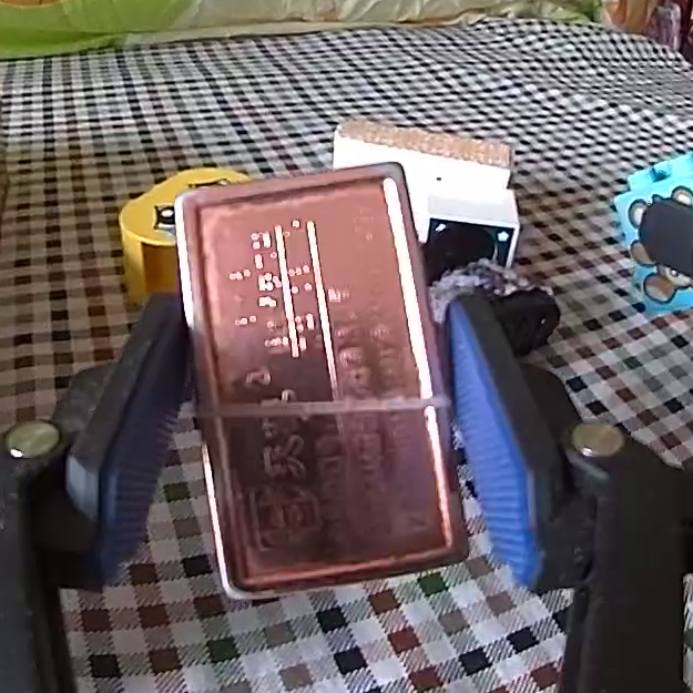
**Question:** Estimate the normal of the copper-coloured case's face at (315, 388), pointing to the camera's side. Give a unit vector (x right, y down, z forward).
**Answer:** [0.06, -0.09, -0.99]

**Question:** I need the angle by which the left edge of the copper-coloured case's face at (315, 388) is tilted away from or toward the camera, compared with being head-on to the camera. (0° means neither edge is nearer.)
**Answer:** Toward by 1°.

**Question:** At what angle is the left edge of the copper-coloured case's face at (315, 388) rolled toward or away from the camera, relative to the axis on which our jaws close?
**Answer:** 0°.

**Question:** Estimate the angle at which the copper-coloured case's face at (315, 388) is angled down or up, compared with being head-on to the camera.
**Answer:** Up by 1°.

